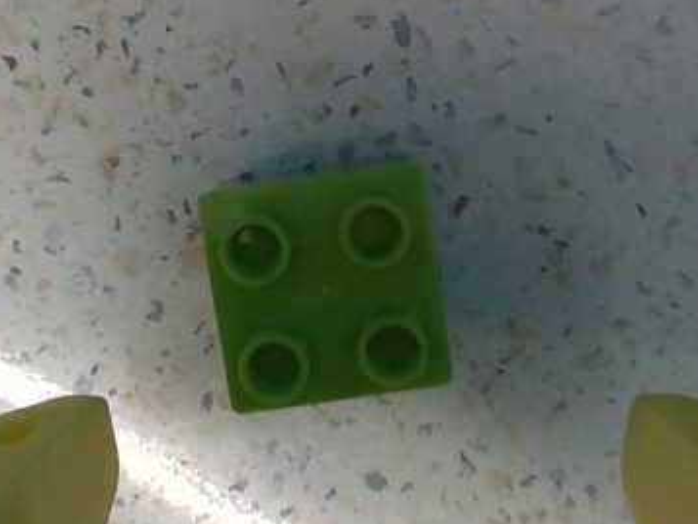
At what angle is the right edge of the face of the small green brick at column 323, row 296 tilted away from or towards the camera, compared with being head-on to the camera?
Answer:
3 deg towards the camera
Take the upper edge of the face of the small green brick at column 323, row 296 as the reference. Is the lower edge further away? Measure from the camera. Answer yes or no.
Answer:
Yes
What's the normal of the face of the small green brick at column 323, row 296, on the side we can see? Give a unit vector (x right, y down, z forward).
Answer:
x=-0.02, y=0.19, z=-0.98
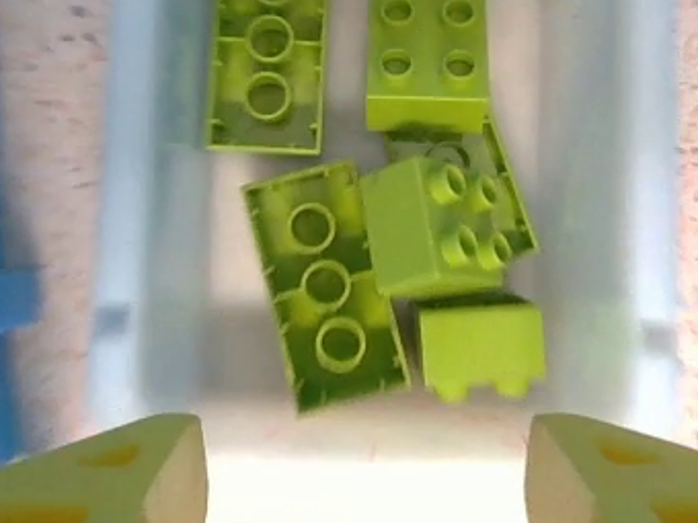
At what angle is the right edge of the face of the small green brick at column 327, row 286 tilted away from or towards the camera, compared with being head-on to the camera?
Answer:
3 deg towards the camera
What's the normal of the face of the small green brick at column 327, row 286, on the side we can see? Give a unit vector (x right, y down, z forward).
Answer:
x=-0.03, y=0.02, z=-1.00
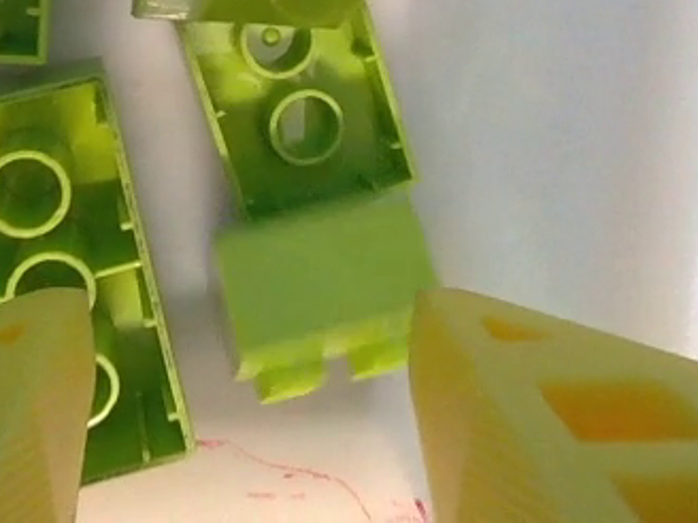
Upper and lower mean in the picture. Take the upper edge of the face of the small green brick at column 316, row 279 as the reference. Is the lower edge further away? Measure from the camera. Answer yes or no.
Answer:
No
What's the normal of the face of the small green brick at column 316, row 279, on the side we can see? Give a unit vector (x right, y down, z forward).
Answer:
x=0.07, y=-0.32, z=-0.94
